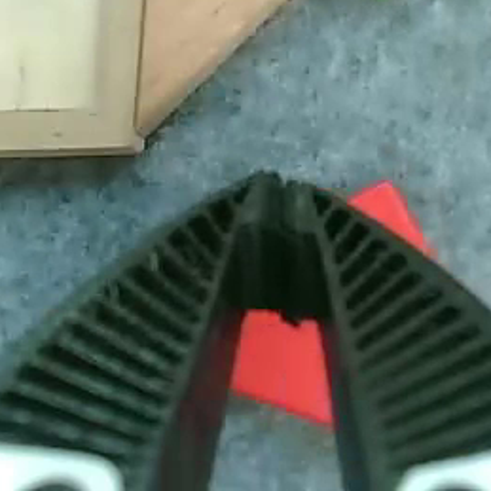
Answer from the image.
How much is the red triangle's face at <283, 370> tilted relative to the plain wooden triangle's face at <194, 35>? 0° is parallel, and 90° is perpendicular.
5 degrees
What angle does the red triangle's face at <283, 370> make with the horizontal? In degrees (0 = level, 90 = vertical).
4 degrees
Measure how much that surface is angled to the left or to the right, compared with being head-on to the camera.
left by 10 degrees
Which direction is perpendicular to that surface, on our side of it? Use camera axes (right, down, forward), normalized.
[-0.22, -0.15, -0.96]
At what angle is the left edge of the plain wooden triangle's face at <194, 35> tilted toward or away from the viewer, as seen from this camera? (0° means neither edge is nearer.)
away by 17 degrees
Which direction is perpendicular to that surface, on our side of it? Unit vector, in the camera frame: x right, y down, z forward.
[-0.22, -0.06, -0.97]
